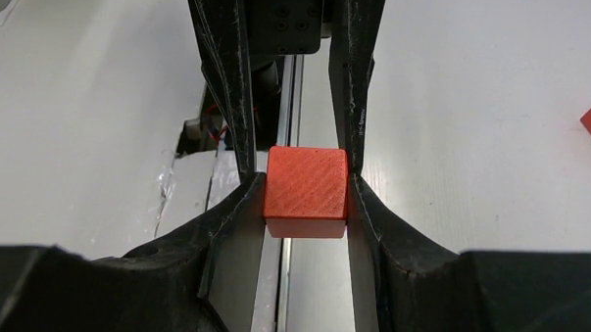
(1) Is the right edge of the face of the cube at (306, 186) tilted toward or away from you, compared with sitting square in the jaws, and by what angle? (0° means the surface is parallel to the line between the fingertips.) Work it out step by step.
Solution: Normal (right, down, forward): x=-0.03, y=-0.43, z=-0.90
Line between the fingertips: x=1.00, y=0.01, z=-0.07
Result: Away from me by 2 degrees.
